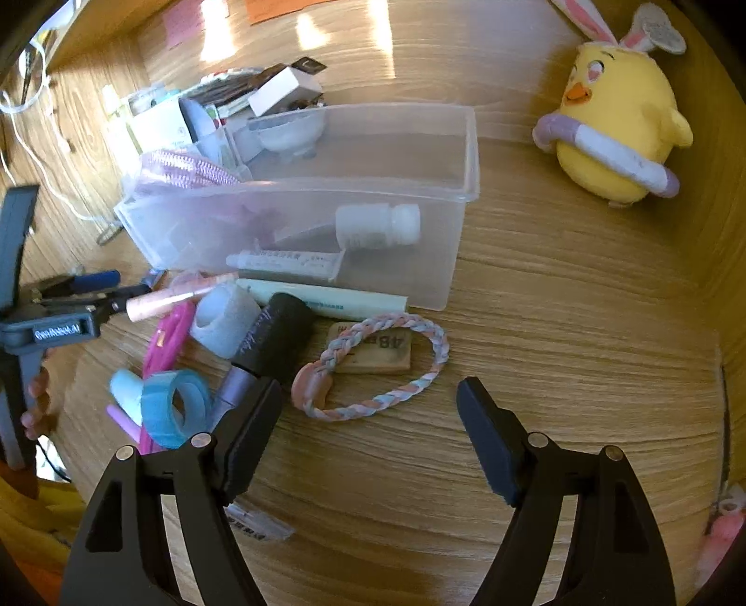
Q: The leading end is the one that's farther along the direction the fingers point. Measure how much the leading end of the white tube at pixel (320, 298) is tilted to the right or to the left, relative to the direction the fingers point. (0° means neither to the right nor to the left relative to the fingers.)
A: Left by 74°.
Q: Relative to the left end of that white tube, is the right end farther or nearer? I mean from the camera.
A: Nearer.
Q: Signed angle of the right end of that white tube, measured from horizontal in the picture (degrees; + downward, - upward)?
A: 10
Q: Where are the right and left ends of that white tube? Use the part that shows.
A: (405, 313) and (236, 283)
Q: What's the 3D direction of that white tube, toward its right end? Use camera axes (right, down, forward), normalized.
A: [0.96, 0.17, -0.22]
